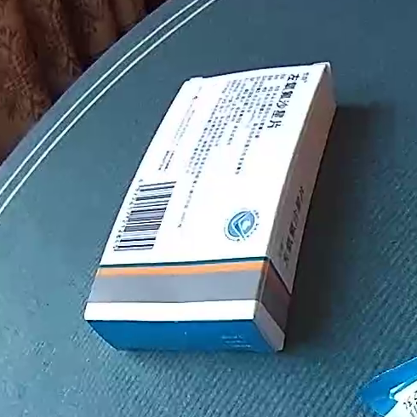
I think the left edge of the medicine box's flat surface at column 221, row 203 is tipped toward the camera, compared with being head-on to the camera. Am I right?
no
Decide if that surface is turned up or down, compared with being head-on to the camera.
up
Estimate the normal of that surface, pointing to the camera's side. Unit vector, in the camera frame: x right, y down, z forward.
x=-0.41, y=-0.62, z=-0.67
